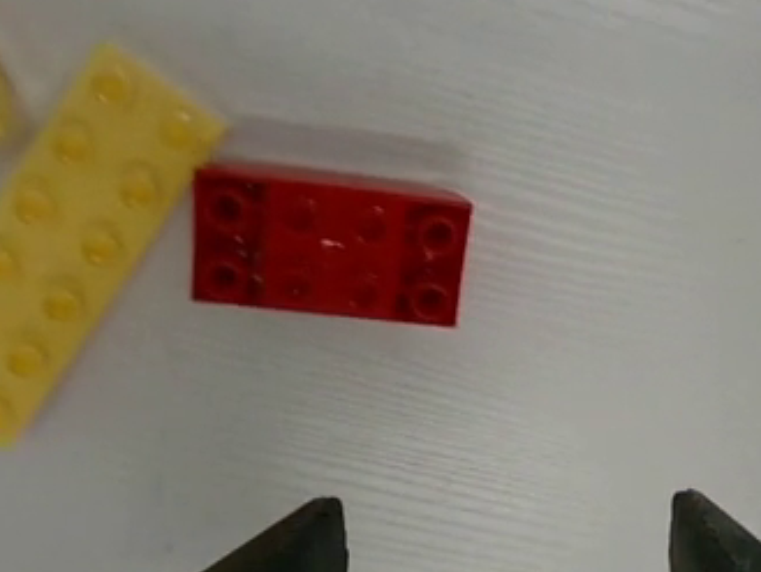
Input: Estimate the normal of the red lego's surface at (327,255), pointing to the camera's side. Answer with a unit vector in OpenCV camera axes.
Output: (0.02, 0.24, -0.97)
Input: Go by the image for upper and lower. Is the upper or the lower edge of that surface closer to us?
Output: upper
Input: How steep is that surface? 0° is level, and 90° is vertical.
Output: 3 degrees
